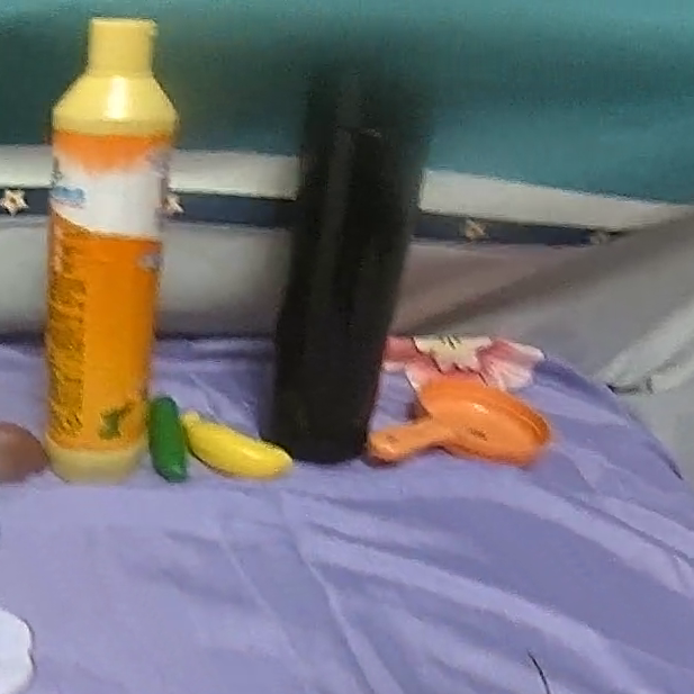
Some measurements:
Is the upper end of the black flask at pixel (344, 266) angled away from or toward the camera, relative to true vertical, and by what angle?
Away by 3 degrees
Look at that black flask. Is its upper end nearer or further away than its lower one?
Nearer
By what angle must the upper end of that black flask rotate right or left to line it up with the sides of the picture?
Turn it left by 10 degrees
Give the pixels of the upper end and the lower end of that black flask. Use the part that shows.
(377, 74) and (308, 461)
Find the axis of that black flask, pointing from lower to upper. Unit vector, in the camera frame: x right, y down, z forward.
(0.18, -0.92, -0.35)
